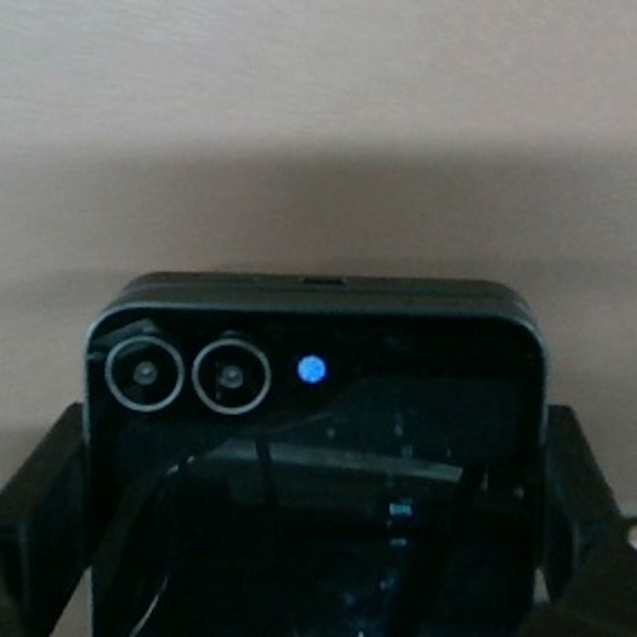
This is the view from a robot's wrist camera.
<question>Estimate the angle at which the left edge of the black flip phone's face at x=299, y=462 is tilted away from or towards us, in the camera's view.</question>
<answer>2° away</answer>
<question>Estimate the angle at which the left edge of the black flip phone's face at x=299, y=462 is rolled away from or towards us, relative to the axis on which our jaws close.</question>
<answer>3° towards</answer>
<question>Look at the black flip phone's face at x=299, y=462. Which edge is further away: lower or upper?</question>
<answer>lower</answer>
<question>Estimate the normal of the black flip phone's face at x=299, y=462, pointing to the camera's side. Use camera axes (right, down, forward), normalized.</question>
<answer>x=-0.02, y=0.26, z=-0.97</answer>
